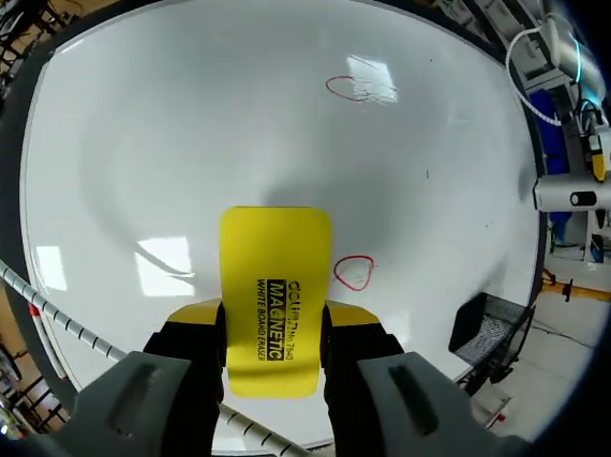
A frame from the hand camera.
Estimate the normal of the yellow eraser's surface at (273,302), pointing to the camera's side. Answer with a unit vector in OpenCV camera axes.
[0.16, 0.03, -0.99]

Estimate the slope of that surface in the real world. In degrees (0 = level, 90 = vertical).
5 degrees.

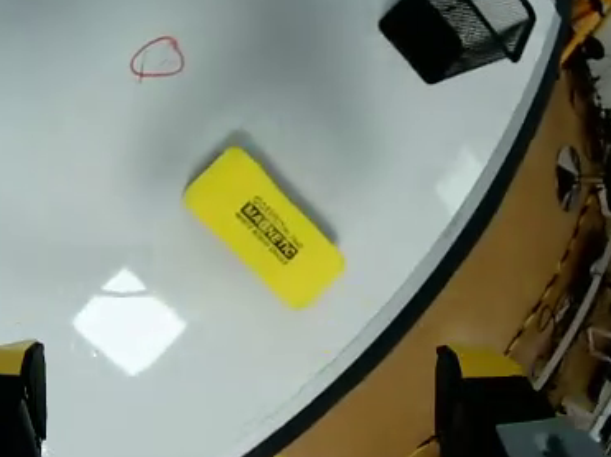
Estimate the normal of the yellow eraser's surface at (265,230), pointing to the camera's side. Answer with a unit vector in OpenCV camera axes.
[0.30, 0.12, -0.95]

